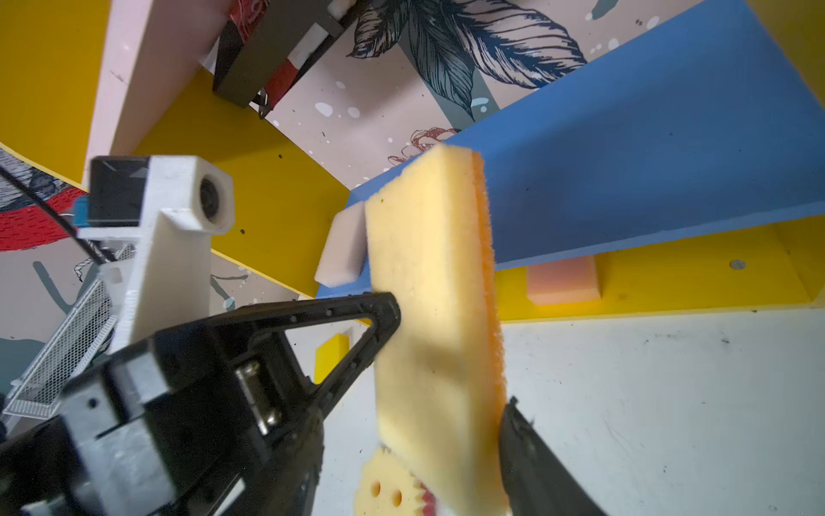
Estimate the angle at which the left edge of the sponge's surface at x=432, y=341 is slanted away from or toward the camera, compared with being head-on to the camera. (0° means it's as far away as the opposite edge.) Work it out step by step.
Normal (right, down, forward): x=-0.86, y=0.06, z=-0.50
Result: away from the camera by 57 degrees
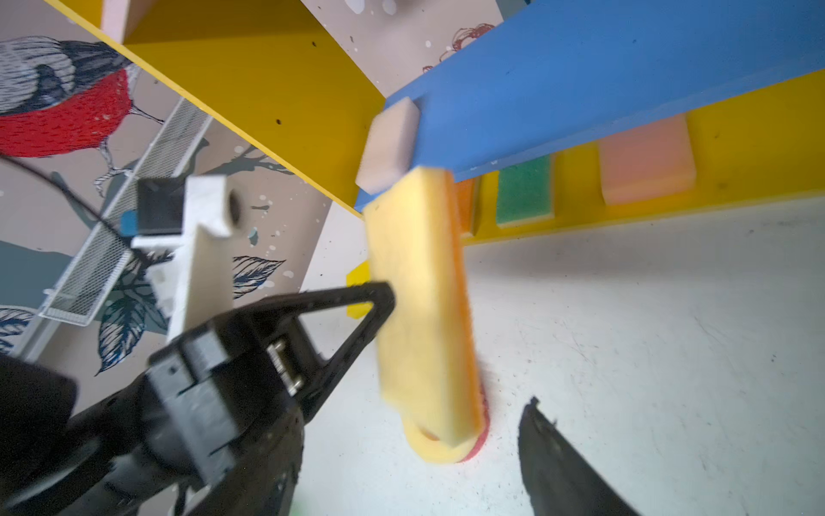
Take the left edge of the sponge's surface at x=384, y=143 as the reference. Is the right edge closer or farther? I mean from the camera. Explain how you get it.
Normal (right, down, forward): x=-0.62, y=-0.39, z=-0.69
Result: closer
